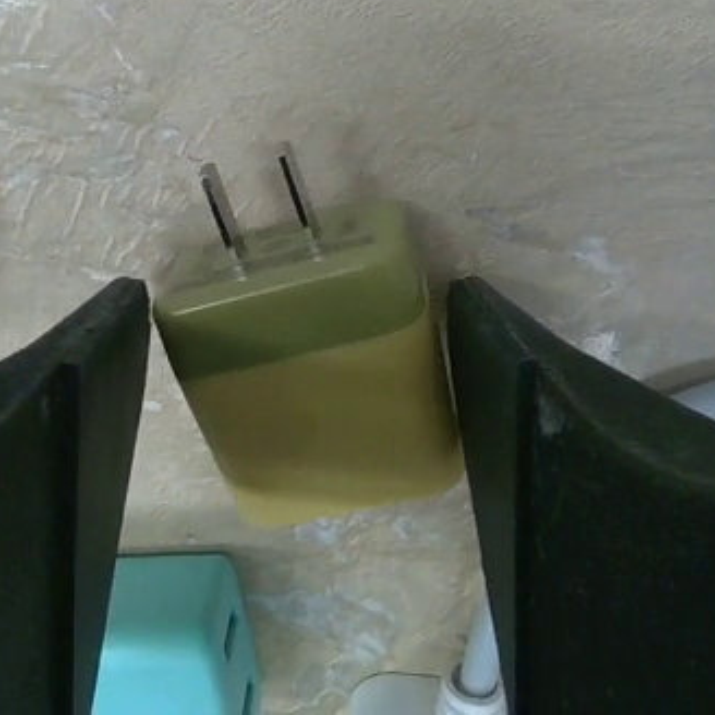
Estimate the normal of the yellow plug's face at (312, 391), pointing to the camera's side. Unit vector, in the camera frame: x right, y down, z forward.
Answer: (0.00, 0.52, -0.85)
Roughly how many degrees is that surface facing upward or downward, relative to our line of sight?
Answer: down by 34 degrees
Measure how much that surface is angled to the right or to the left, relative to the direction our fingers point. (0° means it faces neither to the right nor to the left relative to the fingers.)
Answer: left by 3 degrees
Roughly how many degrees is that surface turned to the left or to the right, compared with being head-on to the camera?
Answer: left by 3 degrees
